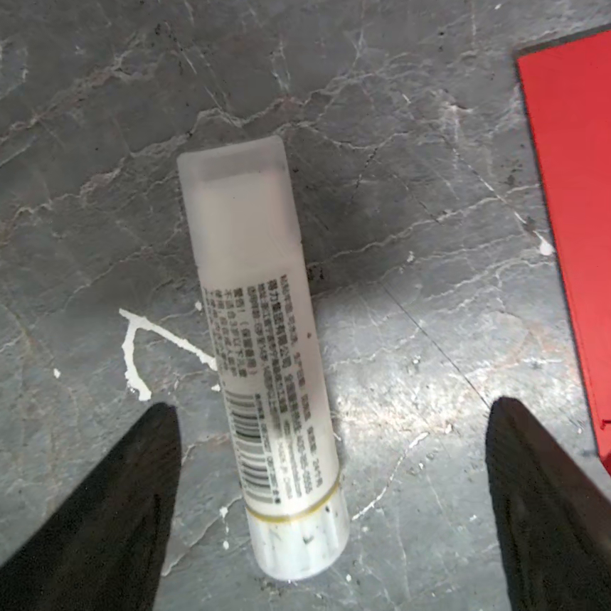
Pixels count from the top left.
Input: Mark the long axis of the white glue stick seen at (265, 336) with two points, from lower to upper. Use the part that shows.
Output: (308, 577) and (231, 144)
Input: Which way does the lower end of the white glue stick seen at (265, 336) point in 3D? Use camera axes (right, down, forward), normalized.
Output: [0.18, 0.92, 0.36]
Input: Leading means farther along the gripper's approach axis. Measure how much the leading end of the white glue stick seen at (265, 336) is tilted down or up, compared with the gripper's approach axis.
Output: Up by 70°
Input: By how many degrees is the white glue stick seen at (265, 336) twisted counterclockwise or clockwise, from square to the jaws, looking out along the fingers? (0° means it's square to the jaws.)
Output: Counterclockwise by 10°
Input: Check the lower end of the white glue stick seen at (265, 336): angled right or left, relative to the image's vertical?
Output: Right
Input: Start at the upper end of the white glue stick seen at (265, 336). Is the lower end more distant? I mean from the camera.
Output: Yes
